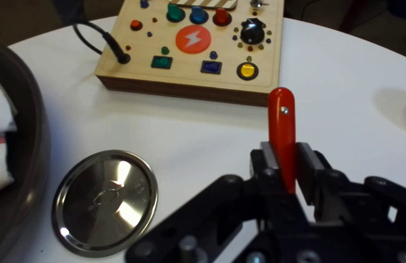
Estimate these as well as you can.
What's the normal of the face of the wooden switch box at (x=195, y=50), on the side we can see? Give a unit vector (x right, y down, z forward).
(-0.12, -0.40, -0.91)

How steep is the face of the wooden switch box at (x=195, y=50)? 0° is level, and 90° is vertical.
2°

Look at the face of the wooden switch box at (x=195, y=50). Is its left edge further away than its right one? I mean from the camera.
yes

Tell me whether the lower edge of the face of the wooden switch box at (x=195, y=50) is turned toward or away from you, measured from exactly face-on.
toward me

